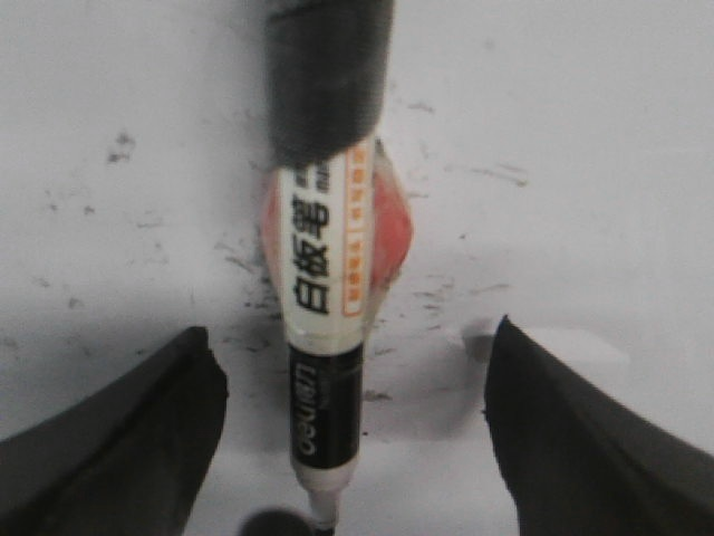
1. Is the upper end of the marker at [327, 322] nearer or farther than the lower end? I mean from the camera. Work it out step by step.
Ends: upper [327, 134]; lower [326, 534]
Axis, lower to upper (right, down, forward): (0.03, -0.88, -0.48)
Result: nearer
